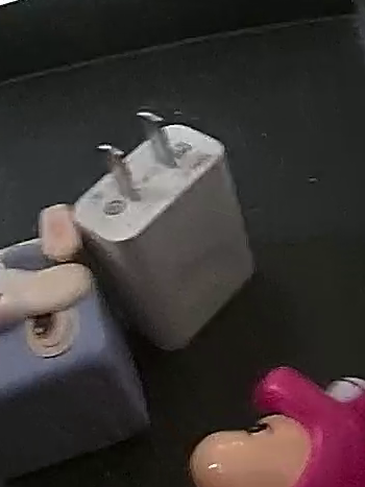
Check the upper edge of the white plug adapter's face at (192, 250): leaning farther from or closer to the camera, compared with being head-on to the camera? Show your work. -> Normal (right, down, forward): [0.68, 0.39, -0.62]
Result: Closer to the camera
